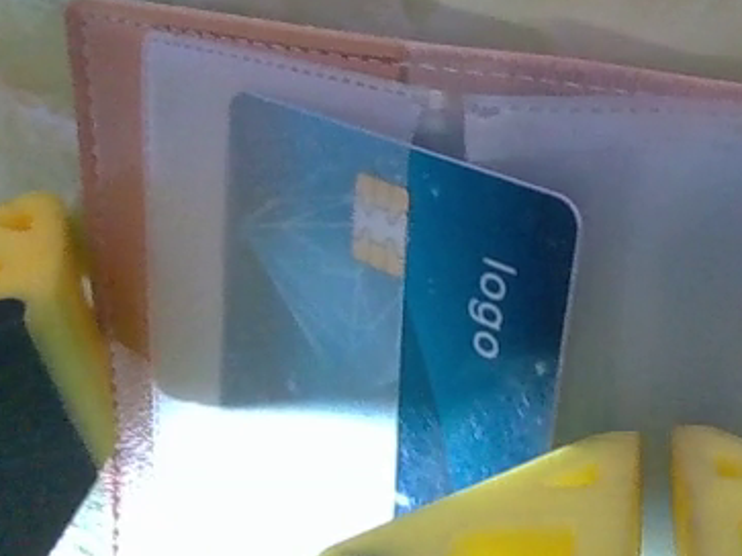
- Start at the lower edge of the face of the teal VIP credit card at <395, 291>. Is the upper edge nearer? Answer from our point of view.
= Yes.
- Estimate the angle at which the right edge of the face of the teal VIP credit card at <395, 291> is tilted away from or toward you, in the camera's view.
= 39 deg toward.
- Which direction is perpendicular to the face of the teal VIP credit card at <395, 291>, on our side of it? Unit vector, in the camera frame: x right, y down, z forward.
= (-0.62, 0.28, -0.73)
